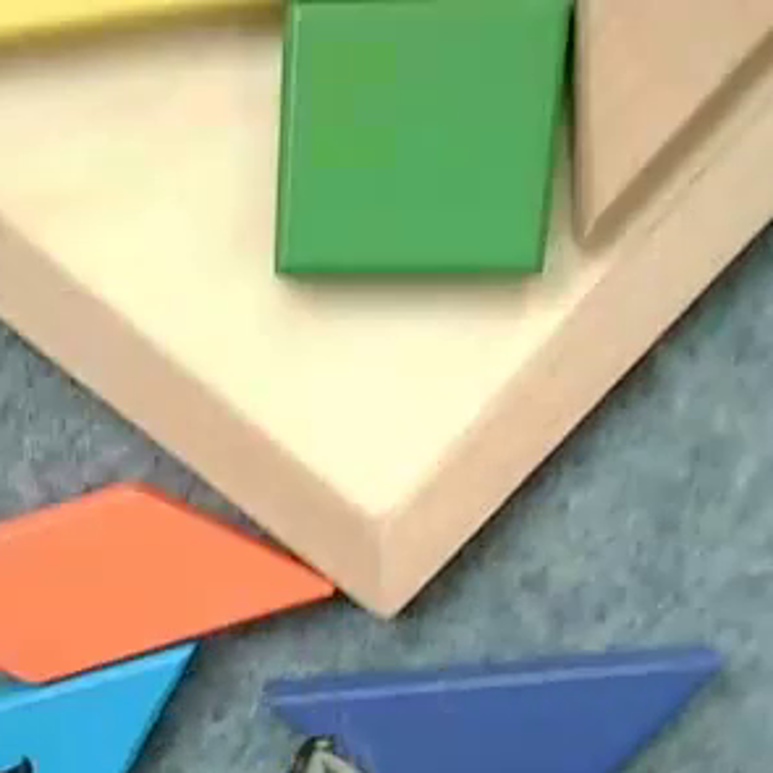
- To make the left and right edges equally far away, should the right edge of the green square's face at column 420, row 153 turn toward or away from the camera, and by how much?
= Turn it 6° toward the camera
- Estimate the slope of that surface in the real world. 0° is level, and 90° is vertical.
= 1°
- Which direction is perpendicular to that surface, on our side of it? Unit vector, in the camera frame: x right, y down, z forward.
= (0.09, 0.06, -0.99)
